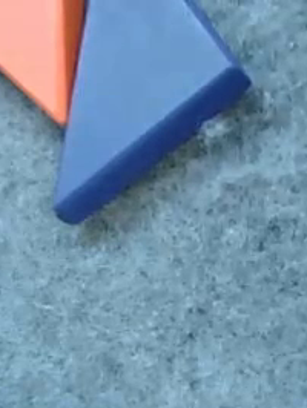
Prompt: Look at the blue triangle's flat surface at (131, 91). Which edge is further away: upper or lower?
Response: The upper edge

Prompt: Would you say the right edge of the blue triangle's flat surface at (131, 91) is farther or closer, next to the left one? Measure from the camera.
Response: Closer

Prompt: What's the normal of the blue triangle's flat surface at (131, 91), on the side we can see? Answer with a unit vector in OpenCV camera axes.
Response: [-0.43, -0.25, -0.87]

